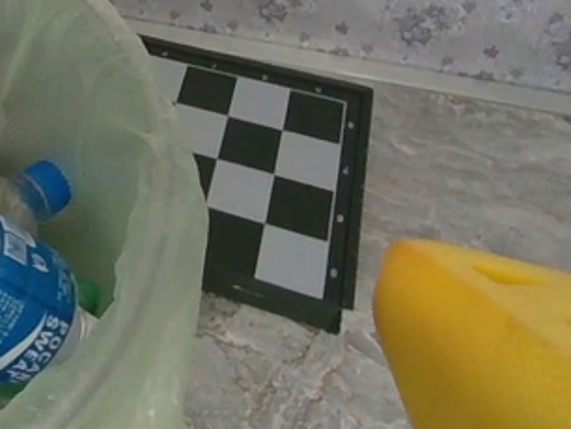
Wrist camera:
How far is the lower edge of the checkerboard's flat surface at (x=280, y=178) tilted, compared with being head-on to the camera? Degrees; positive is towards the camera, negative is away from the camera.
32
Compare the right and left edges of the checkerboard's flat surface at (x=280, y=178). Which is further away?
right
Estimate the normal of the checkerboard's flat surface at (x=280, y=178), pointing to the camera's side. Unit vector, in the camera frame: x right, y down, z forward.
[0.19, -0.48, -0.85]
